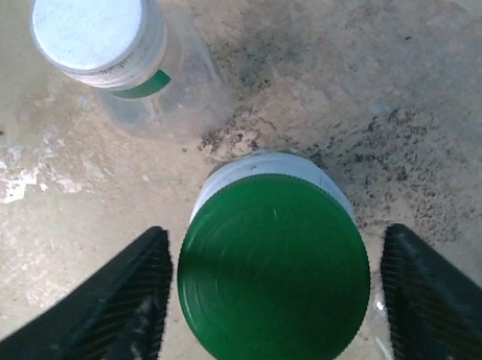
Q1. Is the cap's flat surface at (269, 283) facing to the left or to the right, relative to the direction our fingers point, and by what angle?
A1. Left by 8°.

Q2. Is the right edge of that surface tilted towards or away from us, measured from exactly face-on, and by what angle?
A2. Towards by 9°.

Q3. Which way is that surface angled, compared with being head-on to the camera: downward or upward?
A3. Down.

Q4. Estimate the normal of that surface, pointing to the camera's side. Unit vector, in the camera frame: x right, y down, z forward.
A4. (-0.22, 0.15, -0.96)

